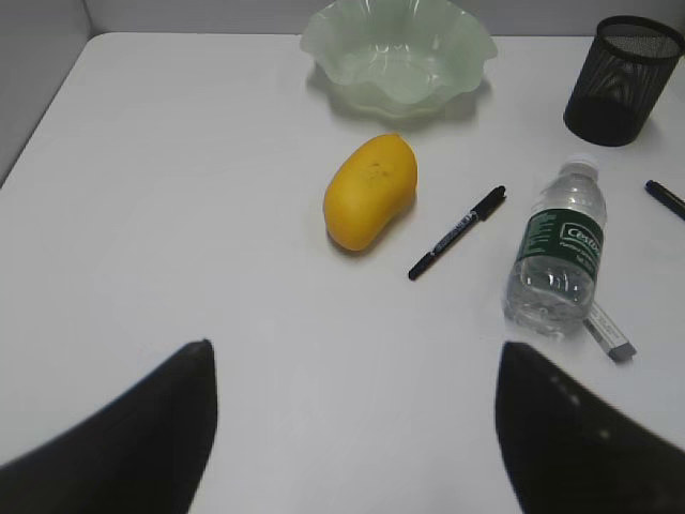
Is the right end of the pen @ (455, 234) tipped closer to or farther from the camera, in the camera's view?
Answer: Farther from the camera
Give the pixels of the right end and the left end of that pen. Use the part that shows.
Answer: (505, 189) and (407, 277)
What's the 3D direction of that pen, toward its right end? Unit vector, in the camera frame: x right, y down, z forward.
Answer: [0.70, -0.56, 0.45]
